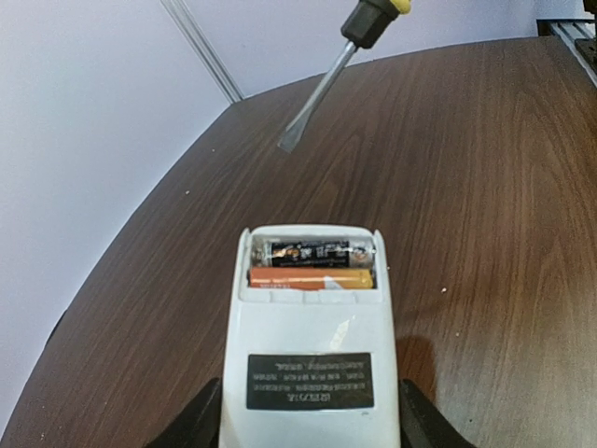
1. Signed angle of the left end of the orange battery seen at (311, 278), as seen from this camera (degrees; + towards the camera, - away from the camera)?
0
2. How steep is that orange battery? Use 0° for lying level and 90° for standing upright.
26 deg.
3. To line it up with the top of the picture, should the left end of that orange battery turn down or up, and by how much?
Turn it 1 deg down.
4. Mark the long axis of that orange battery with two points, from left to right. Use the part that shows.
(250, 277) and (372, 279)
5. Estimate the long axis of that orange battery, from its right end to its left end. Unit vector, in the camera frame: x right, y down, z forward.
(-1.00, -0.02, 0.05)
